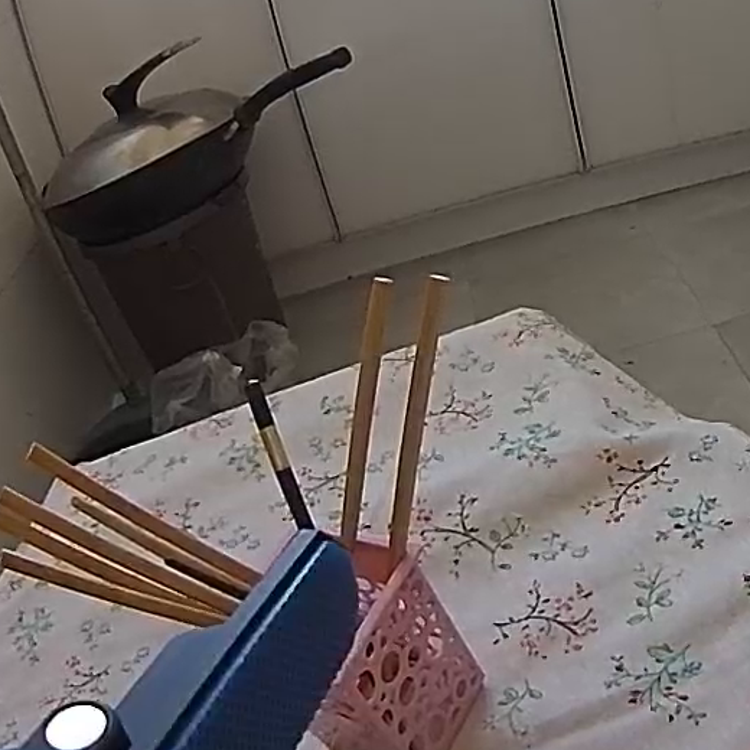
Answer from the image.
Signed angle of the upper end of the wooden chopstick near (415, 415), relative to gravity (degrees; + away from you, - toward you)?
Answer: 8
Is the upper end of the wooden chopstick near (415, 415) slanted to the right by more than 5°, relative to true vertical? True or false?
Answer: true
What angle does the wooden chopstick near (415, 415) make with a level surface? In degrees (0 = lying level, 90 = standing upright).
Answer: 60°
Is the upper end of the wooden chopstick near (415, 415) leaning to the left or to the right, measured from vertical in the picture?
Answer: right
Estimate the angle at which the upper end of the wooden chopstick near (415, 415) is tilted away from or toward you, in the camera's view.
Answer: toward by 22°
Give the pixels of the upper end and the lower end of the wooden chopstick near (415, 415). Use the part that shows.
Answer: (439, 274) and (397, 555)
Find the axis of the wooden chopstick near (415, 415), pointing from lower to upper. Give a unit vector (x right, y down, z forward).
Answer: (0.14, -0.93, -0.34)
